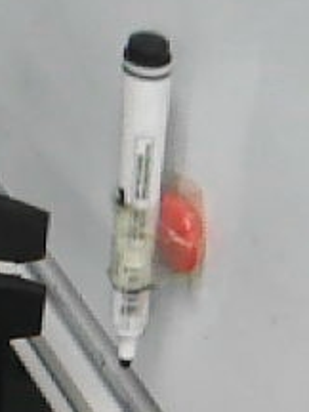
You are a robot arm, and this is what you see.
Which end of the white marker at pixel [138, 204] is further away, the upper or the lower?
Lower.

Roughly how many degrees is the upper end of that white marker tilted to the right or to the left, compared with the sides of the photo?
Right by 5°.

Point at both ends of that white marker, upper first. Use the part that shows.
[152, 32] and [124, 365]

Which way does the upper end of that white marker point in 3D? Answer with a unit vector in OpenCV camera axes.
(0.09, -0.83, -0.55)

